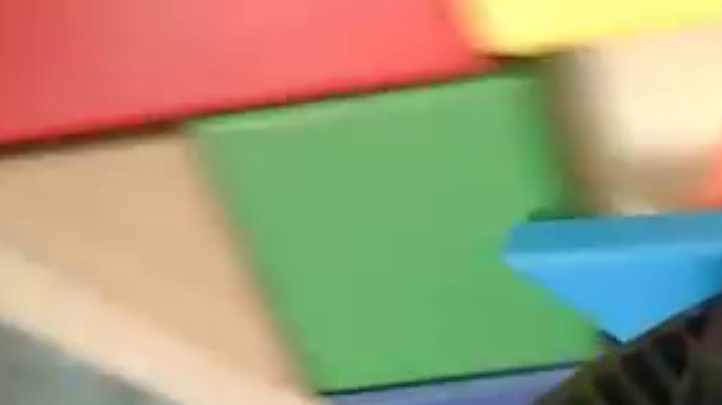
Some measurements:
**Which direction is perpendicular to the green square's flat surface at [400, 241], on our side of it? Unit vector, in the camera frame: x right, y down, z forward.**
[-0.30, 0.51, -0.80]

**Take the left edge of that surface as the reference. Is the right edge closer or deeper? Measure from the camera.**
Closer.

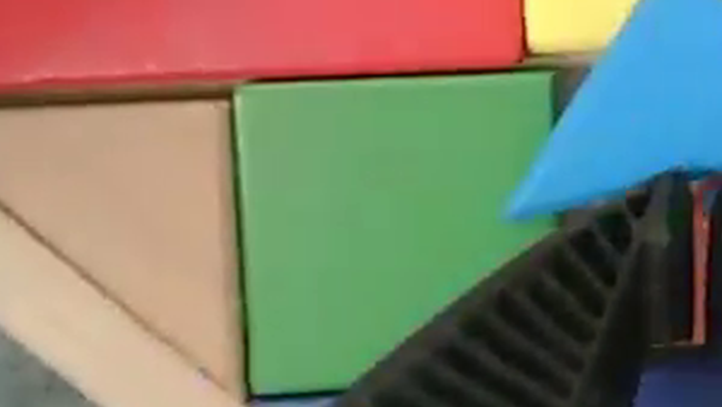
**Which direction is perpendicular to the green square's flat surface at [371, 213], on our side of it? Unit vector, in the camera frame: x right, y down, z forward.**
[-0.22, 0.23, -0.95]

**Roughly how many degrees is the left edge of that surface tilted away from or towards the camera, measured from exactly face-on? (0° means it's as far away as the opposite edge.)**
Away by 13°.

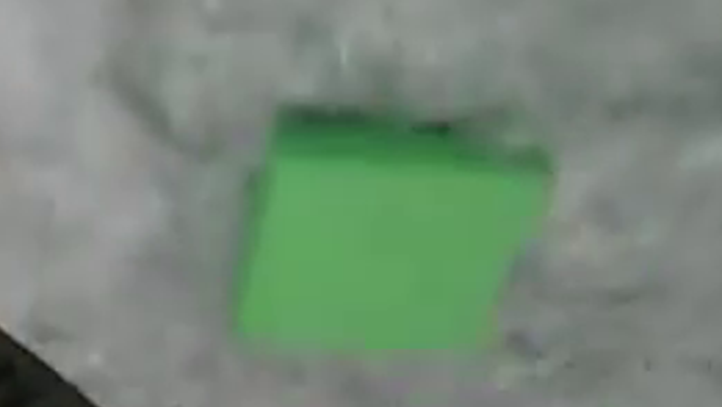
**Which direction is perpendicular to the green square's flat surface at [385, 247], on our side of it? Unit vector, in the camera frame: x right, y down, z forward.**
[0.20, 0.70, -0.68]

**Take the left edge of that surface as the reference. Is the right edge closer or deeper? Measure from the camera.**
Deeper.

